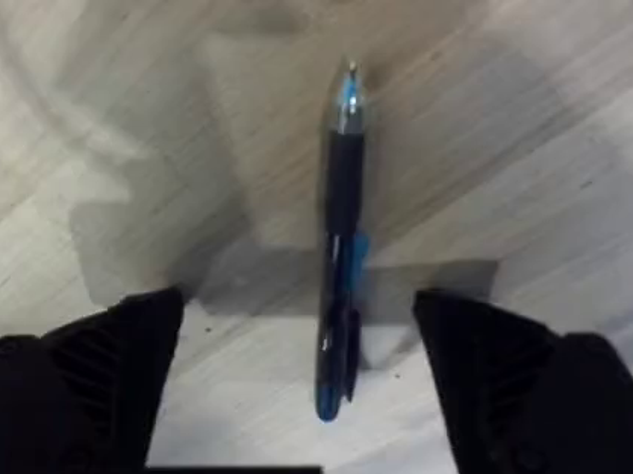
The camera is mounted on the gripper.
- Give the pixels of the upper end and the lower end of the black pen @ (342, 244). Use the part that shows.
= (347, 62) and (337, 421)
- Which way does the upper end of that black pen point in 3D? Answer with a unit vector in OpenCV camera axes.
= (0.00, -0.84, -0.55)
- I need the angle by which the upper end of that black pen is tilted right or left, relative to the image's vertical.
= Right by 2°
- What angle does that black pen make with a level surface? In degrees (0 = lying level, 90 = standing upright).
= 0°
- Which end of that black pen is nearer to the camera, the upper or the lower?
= The upper end
